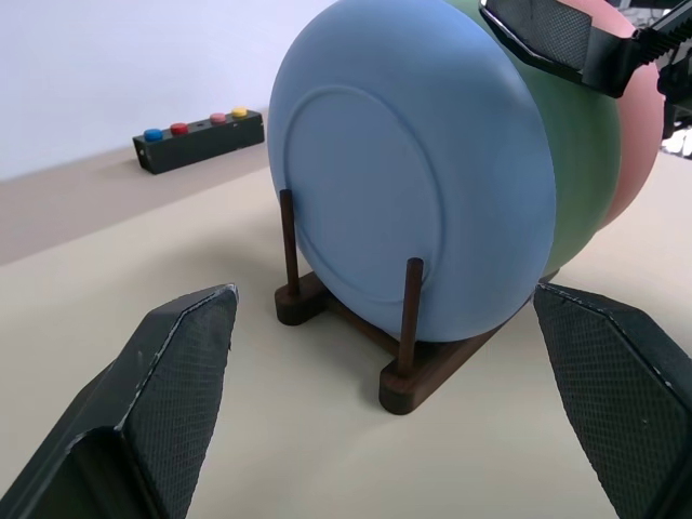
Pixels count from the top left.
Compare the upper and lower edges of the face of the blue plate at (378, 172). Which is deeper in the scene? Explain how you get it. Normal (right, down, forward): x=-0.72, y=0.39, z=-0.58
Result: lower
